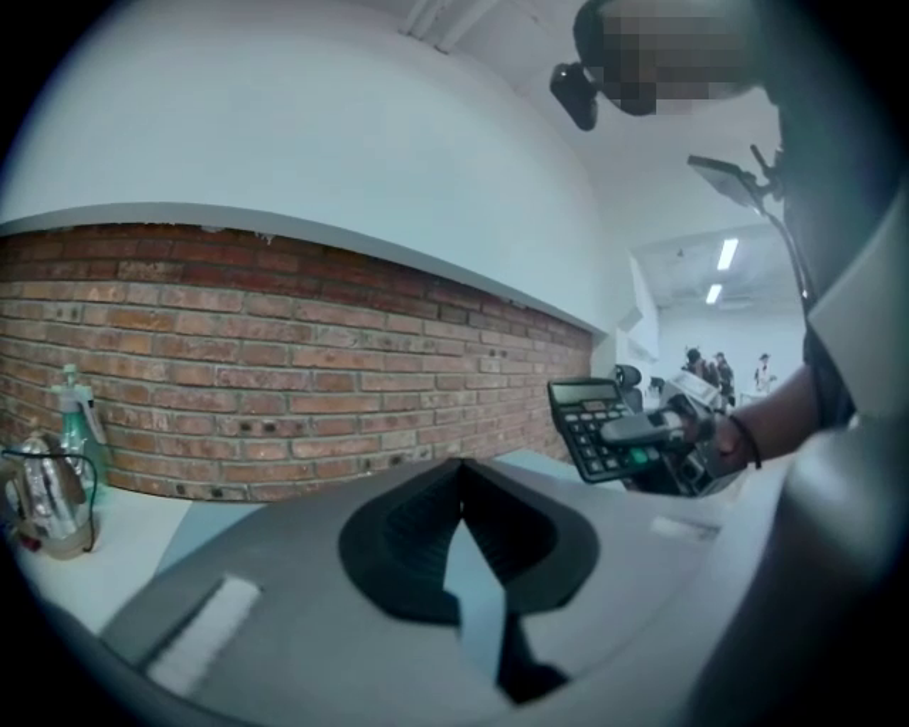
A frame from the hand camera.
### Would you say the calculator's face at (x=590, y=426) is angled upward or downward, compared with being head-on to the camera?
Upward.

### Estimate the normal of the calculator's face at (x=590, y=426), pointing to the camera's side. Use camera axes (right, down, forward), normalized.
x=0.01, y=-0.72, z=-0.69

